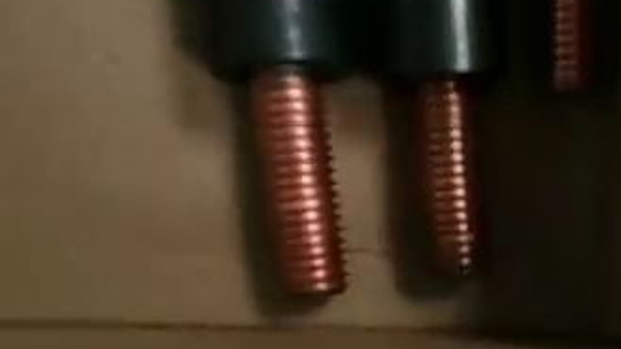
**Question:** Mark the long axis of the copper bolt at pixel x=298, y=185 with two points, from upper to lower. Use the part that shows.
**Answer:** x=283, y=68 and x=312, y=295

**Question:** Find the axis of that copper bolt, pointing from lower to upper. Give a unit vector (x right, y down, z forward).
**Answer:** x=-0.08, y=-0.99, z=0.11

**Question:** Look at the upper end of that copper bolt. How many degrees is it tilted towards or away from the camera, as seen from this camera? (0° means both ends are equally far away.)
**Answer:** Away from the camera by 6 deg.

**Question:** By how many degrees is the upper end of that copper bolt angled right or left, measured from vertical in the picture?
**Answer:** Left by 7 deg.

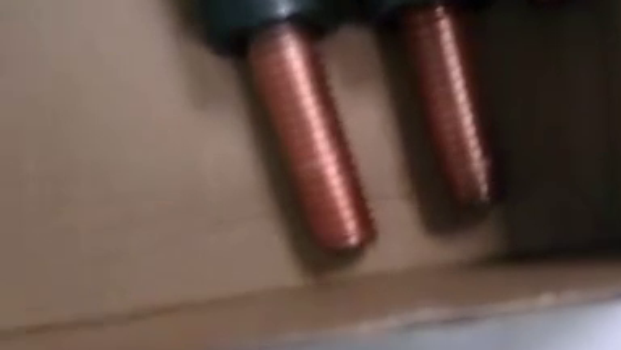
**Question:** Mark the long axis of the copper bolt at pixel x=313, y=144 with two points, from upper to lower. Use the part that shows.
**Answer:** x=268, y=26 and x=354, y=250

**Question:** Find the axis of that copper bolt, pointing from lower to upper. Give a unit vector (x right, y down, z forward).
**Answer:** x=-0.34, y=-0.94, z=0.05

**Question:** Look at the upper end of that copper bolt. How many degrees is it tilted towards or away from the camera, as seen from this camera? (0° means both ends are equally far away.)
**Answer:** Away from the camera by 5 deg.

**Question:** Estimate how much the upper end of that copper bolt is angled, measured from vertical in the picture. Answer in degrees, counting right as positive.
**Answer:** -21

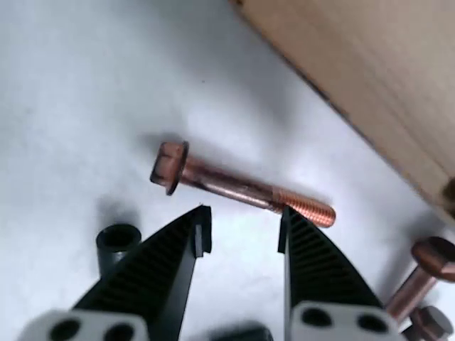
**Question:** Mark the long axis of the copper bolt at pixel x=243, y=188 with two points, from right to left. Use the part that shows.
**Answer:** x=336, y=217 and x=155, y=160

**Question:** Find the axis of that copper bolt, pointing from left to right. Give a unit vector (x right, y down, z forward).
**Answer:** x=0.93, y=0.30, z=0.20

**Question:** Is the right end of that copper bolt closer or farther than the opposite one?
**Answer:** Farther.

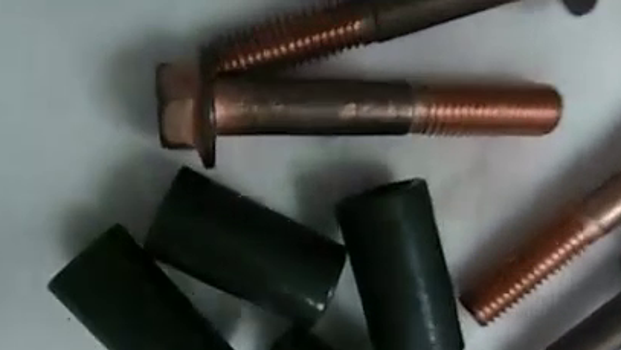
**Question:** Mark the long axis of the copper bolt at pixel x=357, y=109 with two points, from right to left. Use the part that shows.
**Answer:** x=561, y=110 and x=157, y=108

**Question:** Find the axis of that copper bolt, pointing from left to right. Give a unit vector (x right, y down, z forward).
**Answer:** x=0.99, y=-0.01, z=0.15

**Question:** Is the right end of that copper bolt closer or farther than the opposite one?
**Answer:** Farther.

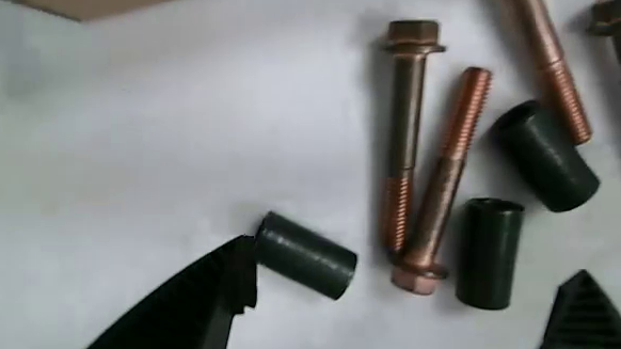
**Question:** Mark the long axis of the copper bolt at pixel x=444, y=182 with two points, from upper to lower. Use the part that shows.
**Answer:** x=481, y=69 and x=409, y=290

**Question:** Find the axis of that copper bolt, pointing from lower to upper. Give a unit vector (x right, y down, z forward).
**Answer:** x=0.29, y=-0.96, z=-0.05

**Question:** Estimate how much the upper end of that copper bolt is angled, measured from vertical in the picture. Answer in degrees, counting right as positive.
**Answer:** 18

